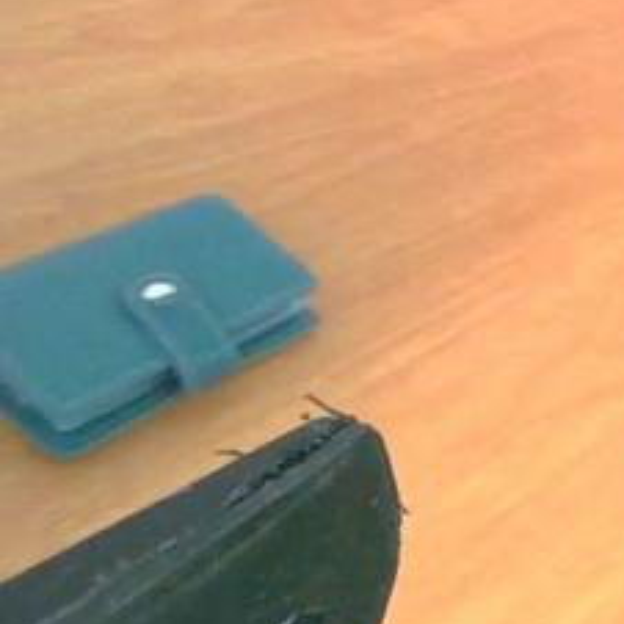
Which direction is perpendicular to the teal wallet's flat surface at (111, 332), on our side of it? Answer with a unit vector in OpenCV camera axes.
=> x=0.12, y=-0.66, z=-0.74
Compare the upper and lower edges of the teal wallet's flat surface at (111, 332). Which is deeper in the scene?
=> upper
